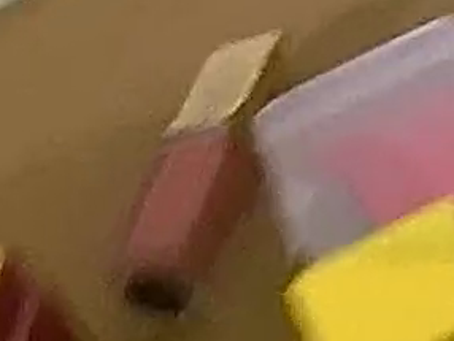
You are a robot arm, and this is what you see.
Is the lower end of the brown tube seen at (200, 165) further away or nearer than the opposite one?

nearer

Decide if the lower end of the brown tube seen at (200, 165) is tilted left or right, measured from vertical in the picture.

left

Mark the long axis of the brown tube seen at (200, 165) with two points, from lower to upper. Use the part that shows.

(155, 310) and (255, 23)

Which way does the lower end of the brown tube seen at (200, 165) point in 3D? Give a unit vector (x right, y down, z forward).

[-0.20, 0.66, -0.72]

